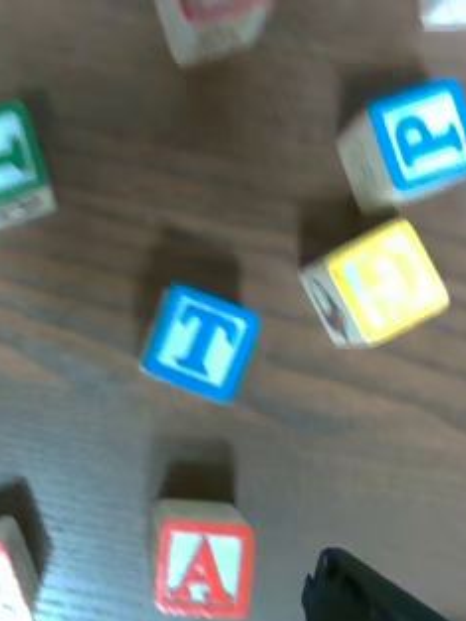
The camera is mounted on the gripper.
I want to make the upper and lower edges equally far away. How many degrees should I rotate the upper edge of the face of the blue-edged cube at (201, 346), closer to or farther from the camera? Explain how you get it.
Normal (right, down, forward): x=0.20, y=-0.05, z=-0.98
Result: 0°

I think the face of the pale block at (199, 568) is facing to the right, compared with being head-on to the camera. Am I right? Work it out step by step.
Normal (right, down, forward): x=0.20, y=-0.07, z=-0.98
Result: yep

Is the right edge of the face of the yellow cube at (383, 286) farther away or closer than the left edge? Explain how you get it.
Normal (right, down, forward): x=0.19, y=-0.06, z=-0.98
Result: farther away

